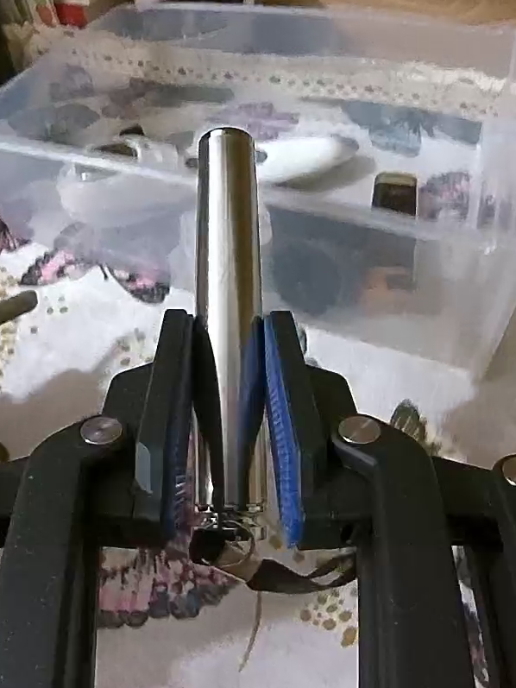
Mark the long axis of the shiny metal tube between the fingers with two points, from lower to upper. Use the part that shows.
[240, 527] and [222, 127]

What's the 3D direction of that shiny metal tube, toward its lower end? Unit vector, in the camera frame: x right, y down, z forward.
[0.06, 0.93, -0.35]

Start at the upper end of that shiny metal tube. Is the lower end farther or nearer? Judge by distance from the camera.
nearer

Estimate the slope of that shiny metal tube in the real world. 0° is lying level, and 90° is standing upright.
13 degrees

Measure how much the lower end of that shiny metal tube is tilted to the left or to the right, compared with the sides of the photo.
2 degrees to the right

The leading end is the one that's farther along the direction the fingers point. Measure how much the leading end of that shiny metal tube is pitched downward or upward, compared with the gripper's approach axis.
39 degrees upward

